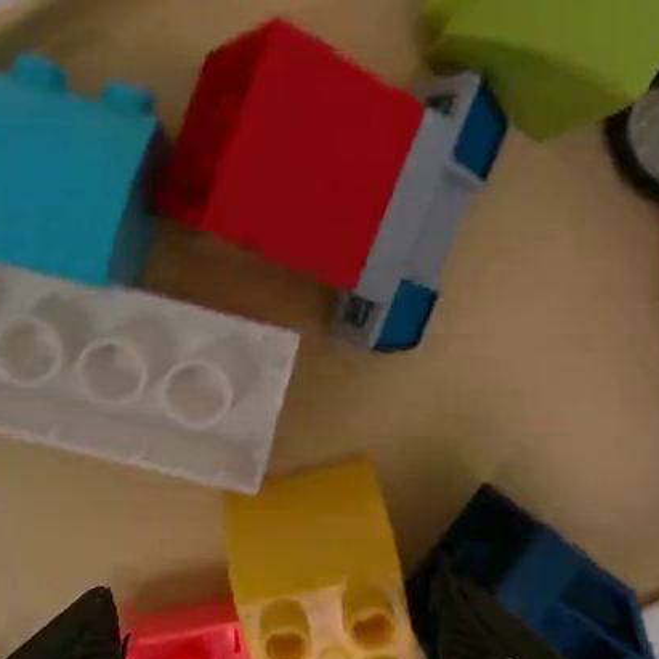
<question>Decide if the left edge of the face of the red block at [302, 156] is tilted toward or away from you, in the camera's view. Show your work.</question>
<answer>Normal (right, down, forward): (0.39, 0.22, -0.90)
Result: Toward me.</answer>
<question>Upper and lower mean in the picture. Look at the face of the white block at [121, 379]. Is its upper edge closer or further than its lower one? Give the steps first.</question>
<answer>Normal (right, down, forward): (0.10, 0.17, -0.98)
Result: Closer.</answer>
